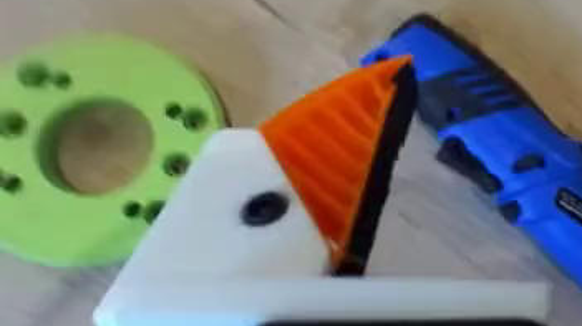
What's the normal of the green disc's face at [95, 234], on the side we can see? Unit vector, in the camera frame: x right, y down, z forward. x=0.04, y=-0.03, z=-1.00
